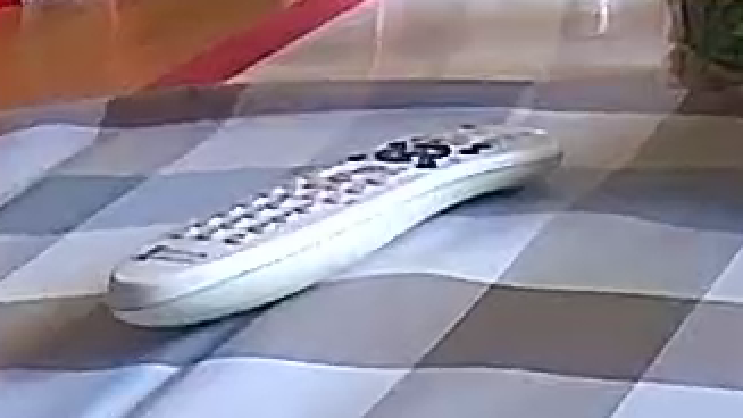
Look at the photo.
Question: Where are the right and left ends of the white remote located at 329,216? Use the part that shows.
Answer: 552,129 and 113,317

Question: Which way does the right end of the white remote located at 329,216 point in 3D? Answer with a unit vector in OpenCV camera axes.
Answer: [0.67, -0.28, 0.69]

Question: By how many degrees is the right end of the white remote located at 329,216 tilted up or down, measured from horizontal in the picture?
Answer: 23° up

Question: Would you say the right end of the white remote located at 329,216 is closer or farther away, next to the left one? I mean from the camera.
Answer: farther away

